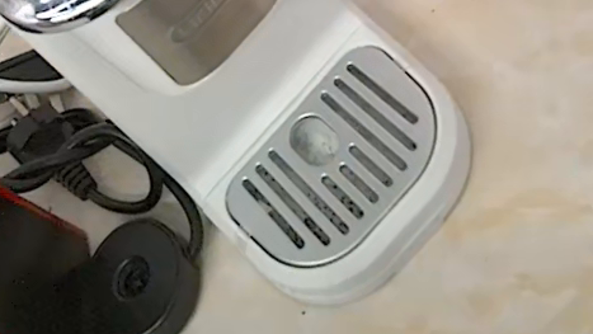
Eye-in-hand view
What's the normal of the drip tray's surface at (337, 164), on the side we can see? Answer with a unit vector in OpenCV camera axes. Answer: x=-0.39, y=-0.40, z=-0.83
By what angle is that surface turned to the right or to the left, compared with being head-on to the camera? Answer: 22° left
